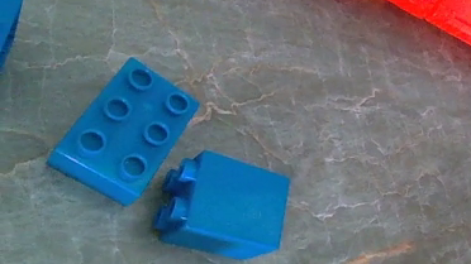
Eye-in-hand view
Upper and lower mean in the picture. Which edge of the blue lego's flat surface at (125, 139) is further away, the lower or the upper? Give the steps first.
Normal (right, down, forward): (0.44, -0.31, -0.85)
Result: Upper
